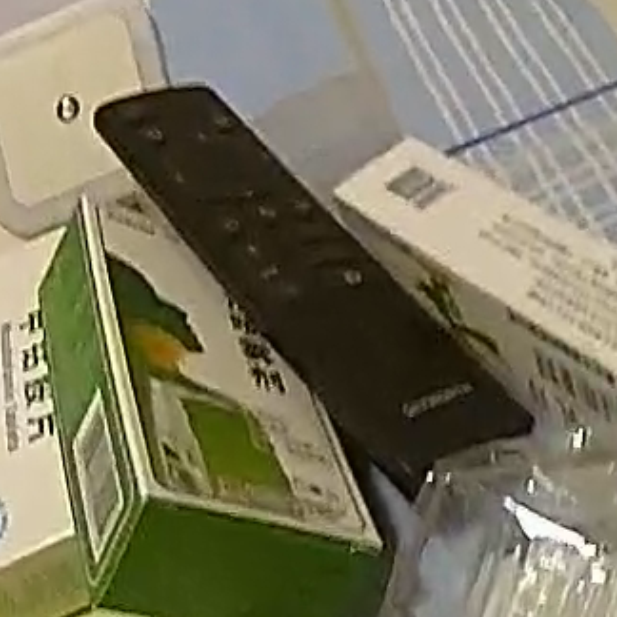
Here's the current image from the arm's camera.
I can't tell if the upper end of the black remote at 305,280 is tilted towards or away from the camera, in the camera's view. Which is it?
away from the camera

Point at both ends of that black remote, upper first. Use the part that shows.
132,77 and 486,478

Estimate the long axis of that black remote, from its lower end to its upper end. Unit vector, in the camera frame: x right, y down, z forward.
x=-0.54, y=-0.59, z=0.60

